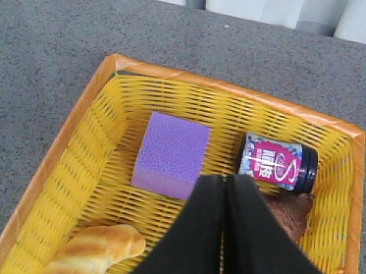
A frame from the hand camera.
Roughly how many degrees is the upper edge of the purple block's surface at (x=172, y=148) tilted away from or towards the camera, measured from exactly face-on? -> away by 23 deg
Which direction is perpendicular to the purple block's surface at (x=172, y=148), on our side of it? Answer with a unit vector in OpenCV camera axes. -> [0.16, -0.41, -0.90]
